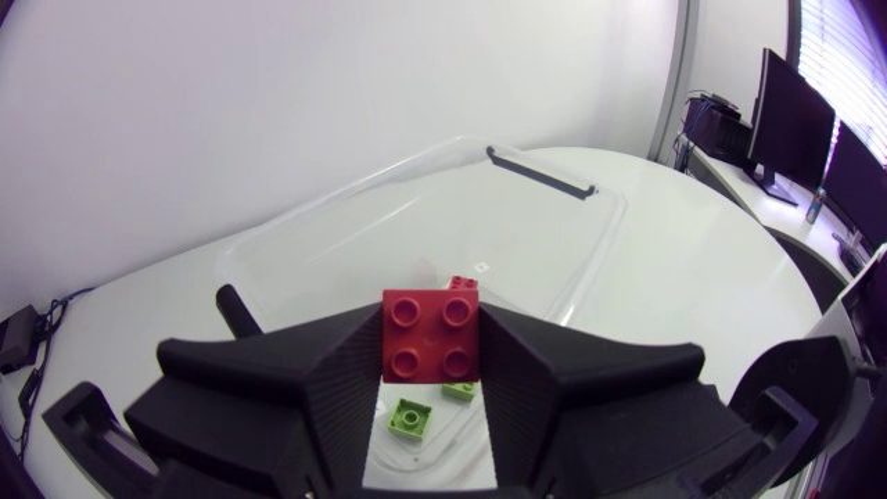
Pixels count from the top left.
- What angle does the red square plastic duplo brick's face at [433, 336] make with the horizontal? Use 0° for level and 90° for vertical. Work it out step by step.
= Normal (right, down, forward): [0.06, -0.16, -0.99]
Up: [0.04, -0.75, -0.66]
Result: 40°
